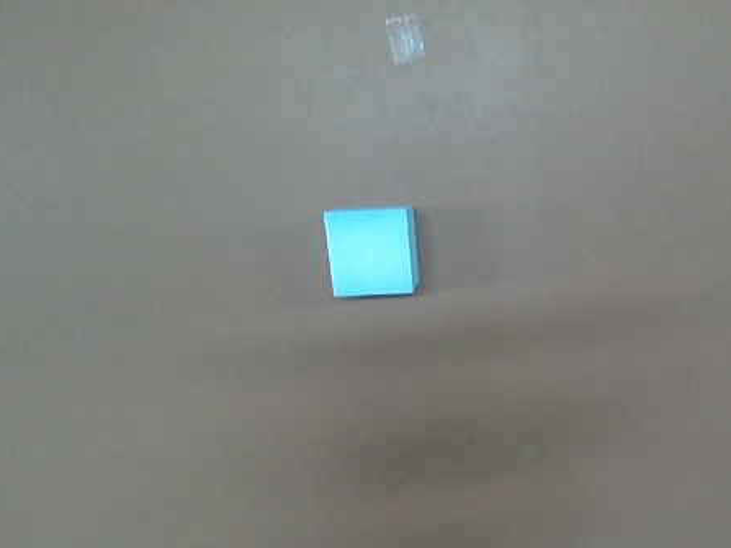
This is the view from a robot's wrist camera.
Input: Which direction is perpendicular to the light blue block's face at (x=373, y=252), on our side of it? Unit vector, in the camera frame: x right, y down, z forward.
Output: x=-0.08, y=0.21, z=-0.97
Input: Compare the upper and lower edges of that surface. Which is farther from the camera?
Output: the lower edge
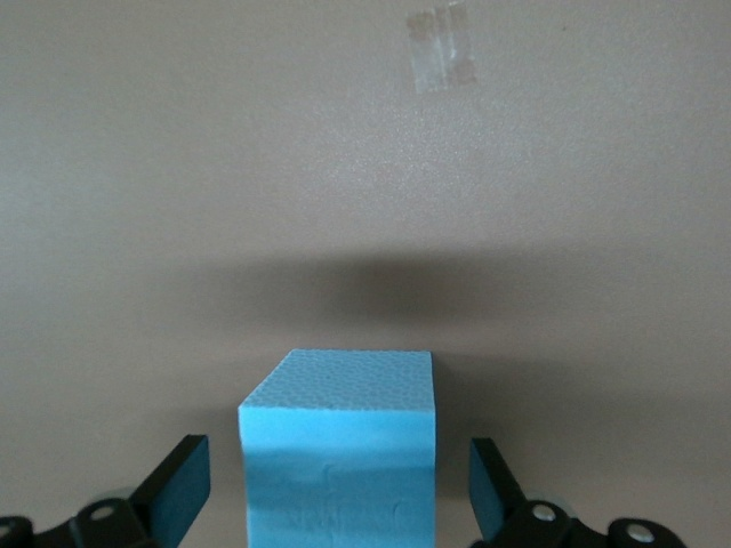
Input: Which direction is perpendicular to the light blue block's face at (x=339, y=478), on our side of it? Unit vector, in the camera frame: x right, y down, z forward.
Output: x=-0.10, y=0.12, z=-0.99
